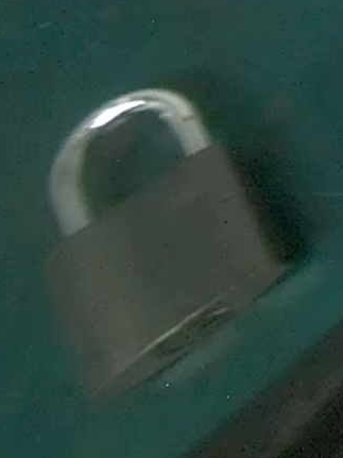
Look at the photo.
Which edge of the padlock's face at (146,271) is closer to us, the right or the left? right
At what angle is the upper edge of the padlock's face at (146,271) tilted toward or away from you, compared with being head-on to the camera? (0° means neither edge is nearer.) away by 8 degrees
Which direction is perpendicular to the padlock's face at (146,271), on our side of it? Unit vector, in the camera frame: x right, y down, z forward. [-0.56, -0.14, -0.81]
